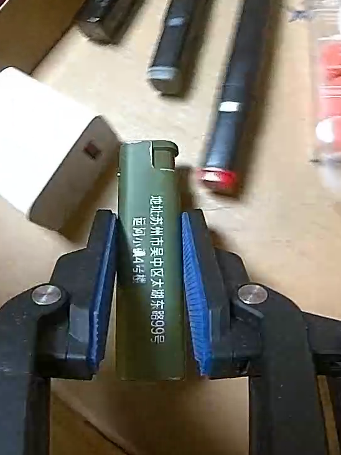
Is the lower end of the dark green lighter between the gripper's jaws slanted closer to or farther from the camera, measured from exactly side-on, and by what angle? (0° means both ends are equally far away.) closer to the camera by 11 degrees
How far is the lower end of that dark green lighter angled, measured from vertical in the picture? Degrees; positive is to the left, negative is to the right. 1
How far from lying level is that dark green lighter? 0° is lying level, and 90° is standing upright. 5 degrees
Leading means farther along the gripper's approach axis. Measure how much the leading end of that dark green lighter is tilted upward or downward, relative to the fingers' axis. upward by 44 degrees
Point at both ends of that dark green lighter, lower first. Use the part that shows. (147, 380) and (151, 140)
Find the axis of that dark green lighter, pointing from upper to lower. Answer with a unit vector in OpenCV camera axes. [0.01, 0.96, -0.26]
